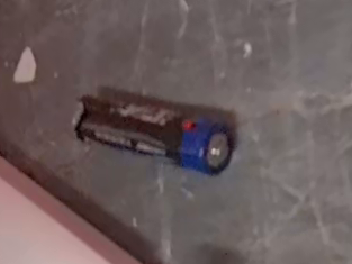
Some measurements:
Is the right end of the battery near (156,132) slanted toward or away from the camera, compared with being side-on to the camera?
Toward
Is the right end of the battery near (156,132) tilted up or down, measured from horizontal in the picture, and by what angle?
15 degrees down
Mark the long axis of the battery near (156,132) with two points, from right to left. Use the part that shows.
(232,152) and (77,112)
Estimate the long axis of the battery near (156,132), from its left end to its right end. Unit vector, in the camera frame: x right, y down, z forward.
x=0.68, y=0.16, z=-0.72
